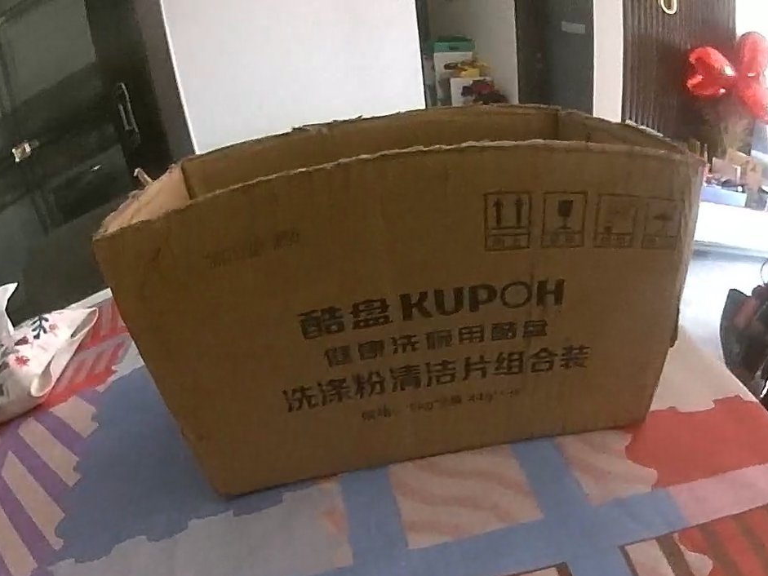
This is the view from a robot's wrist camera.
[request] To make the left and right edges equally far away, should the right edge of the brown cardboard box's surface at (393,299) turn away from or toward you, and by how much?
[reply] Turn it toward me by 8°.
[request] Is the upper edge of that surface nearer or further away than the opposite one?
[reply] Nearer.
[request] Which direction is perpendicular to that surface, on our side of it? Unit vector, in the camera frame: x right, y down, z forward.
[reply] x=0.10, y=0.44, z=-0.89
